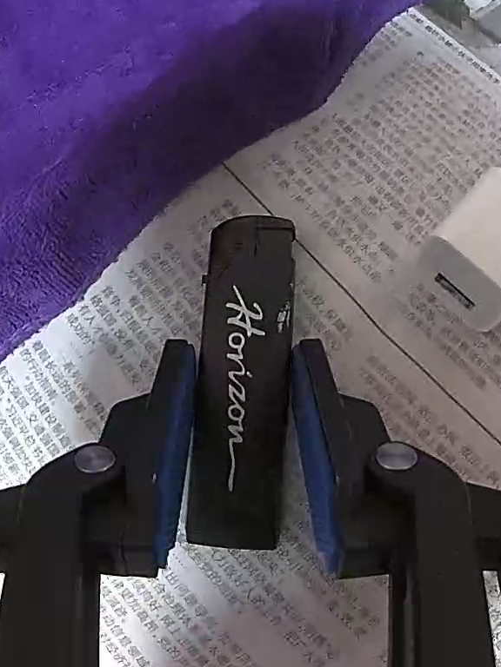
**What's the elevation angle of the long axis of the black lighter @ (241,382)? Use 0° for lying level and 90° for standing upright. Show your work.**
Ends: upper (254,215); lower (227,547)
Axis, lower to upper (right, down, forward): x=0.07, y=-0.96, z=0.26
Up: x=0.02, y=-0.23, z=-0.97
Result: 1°

